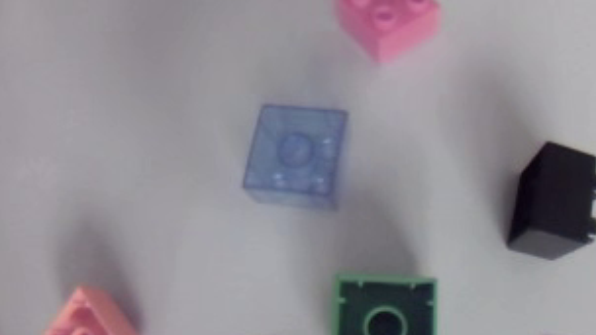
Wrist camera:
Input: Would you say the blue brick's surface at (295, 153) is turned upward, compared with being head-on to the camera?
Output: yep
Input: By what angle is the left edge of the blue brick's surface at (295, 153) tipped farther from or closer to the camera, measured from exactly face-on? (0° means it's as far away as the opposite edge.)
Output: farther from the camera by 11 degrees
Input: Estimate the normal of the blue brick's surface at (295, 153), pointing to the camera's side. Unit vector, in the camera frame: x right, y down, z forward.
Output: [-0.16, -0.38, -0.91]
